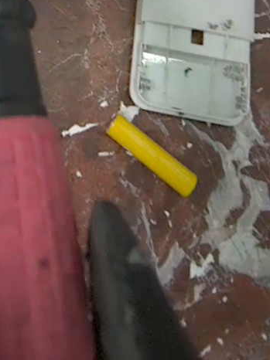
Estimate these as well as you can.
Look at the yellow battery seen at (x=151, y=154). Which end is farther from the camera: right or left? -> right
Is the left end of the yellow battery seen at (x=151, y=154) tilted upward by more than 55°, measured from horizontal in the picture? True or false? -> false
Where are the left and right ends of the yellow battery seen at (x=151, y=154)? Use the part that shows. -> (x=111, y=122) and (x=193, y=189)
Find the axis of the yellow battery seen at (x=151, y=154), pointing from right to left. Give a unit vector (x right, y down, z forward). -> [-0.80, -0.56, -0.22]
